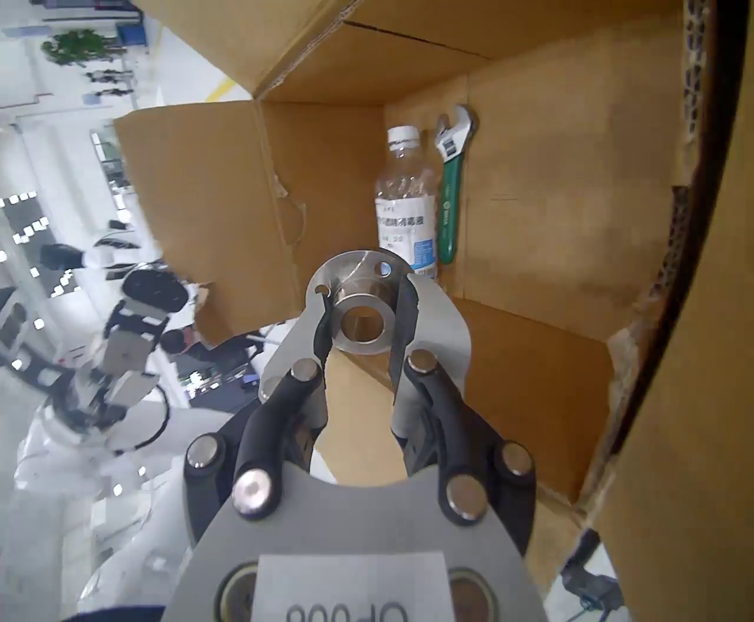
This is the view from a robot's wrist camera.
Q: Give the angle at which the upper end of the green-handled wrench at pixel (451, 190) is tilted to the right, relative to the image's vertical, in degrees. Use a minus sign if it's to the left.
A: 3
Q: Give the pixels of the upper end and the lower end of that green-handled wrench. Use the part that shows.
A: (455, 105) and (446, 264)
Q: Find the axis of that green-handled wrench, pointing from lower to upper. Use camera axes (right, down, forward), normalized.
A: x=-0.03, y=-0.88, z=-0.47
